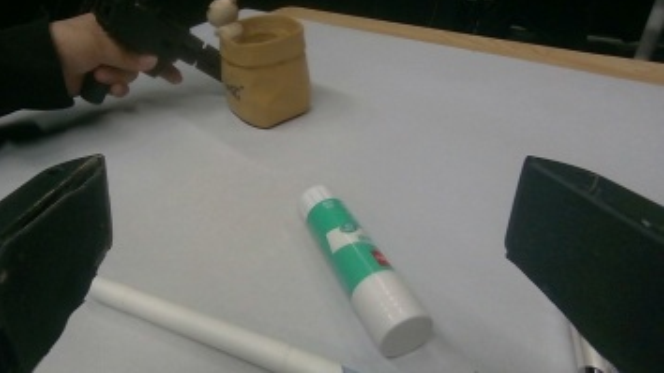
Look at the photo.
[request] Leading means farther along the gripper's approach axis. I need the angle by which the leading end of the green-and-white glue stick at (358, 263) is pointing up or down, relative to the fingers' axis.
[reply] 13 deg up.
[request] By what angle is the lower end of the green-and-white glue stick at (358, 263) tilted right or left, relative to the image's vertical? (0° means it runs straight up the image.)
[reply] 32 deg right.
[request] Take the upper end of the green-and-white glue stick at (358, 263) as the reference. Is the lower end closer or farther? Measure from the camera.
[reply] Closer.
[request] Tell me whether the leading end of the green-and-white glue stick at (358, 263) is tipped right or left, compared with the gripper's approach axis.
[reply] Left.
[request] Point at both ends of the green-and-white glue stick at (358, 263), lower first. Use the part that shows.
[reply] (413, 349) and (310, 188)
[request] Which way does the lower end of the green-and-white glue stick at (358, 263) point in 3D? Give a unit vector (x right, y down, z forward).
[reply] (0.40, 0.57, -0.72)
